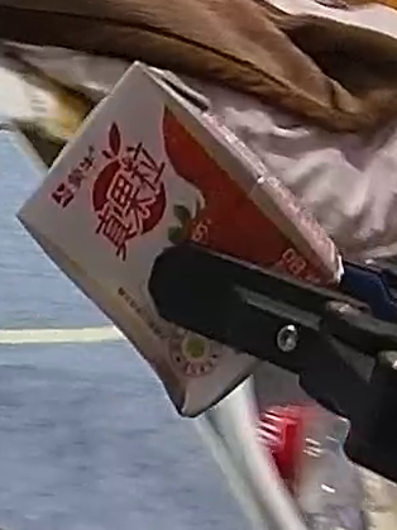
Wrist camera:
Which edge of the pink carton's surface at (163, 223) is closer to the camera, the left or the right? Right
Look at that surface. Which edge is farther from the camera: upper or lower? Lower
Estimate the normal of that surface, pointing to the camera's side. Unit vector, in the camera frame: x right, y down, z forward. (-0.16, 0.26, -0.95)
